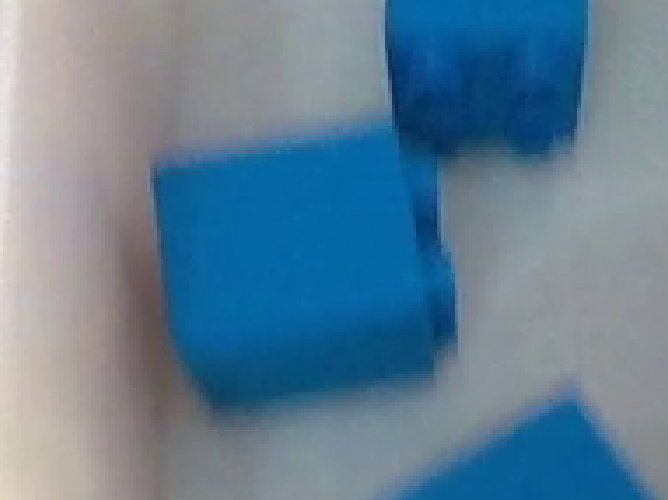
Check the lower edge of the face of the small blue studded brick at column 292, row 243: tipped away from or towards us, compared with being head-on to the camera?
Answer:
towards us
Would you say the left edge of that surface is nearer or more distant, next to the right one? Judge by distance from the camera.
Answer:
more distant
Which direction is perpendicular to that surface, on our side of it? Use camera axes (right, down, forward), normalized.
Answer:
x=-0.12, y=-0.43, z=-0.90
